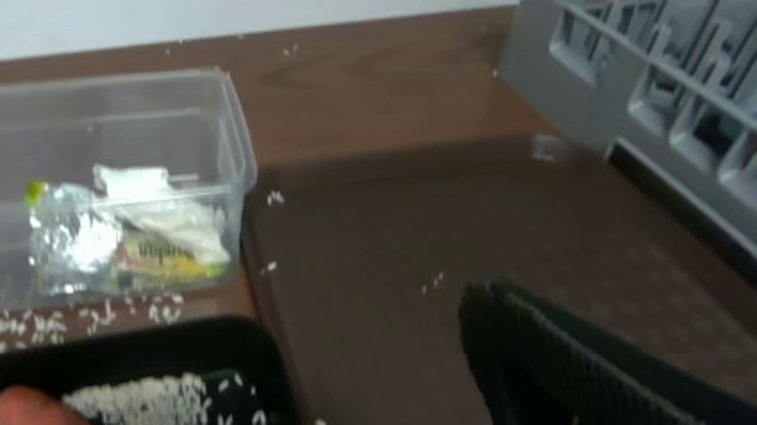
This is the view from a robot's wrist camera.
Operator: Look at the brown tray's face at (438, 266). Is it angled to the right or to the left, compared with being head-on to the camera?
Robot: right
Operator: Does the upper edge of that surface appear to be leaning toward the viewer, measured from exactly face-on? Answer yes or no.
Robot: no
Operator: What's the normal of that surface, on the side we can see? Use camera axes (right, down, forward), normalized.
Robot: (0.15, -0.71, -0.69)
